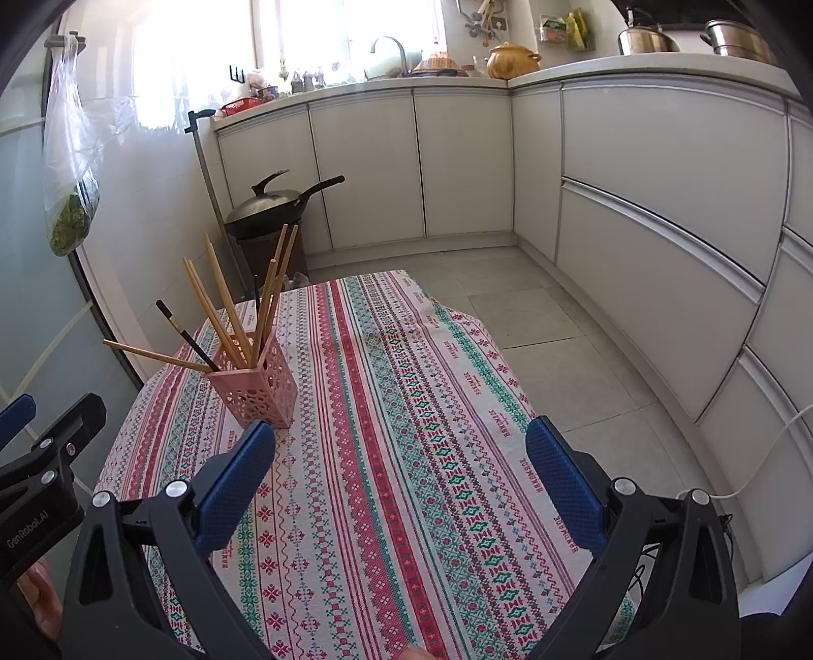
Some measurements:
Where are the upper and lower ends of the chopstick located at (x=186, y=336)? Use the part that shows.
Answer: (x=157, y=300) and (x=218, y=371)
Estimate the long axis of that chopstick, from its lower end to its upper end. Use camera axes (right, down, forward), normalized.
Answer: [-0.39, -0.72, -0.57]
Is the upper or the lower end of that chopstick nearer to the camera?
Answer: upper
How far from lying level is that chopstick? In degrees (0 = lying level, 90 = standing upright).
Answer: 73 deg
